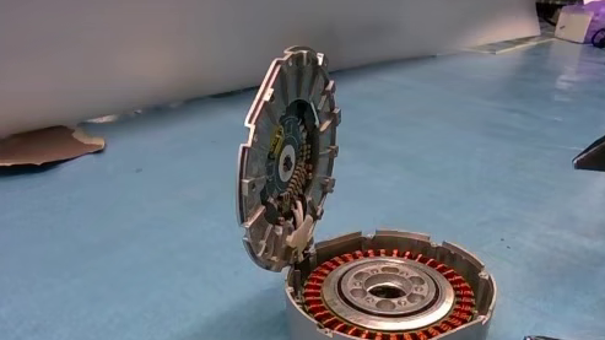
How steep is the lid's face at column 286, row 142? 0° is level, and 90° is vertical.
87°
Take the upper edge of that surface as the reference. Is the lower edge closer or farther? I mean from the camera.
Farther
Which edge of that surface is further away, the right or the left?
The right edge
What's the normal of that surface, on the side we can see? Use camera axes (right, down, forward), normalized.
(0.89, 0.24, -0.39)
